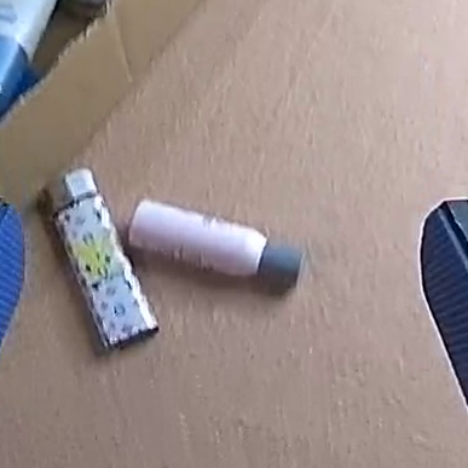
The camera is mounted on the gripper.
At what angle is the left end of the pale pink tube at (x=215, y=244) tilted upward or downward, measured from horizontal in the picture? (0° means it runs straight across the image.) Up by 18 deg
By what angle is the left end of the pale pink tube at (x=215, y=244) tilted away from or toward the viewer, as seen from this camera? Away by 8 deg
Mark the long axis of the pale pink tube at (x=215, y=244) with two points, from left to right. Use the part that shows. (x=130, y=215) and (x=300, y=271)
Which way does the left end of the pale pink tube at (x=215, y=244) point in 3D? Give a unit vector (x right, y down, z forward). x=-0.95, y=-0.31, z=0.11
